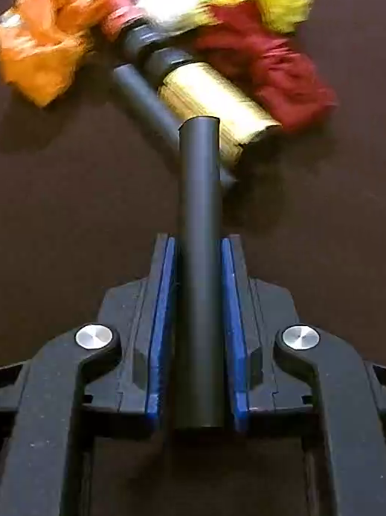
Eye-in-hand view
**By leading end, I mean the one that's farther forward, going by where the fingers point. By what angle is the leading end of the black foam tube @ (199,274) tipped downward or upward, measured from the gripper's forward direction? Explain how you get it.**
Ends: upper (200,116); lower (197,430)
Axis, lower to upper (right, down, forward): [0.02, -0.91, 0.42]
Fingers: [0.01, -0.50, 0.87]
Result: 35 degrees up

